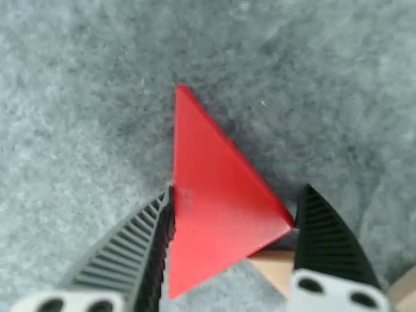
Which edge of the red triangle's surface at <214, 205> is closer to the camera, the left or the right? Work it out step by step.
Normal (right, down, forward): x=-0.18, y=0.29, z=-0.94
Result: Right
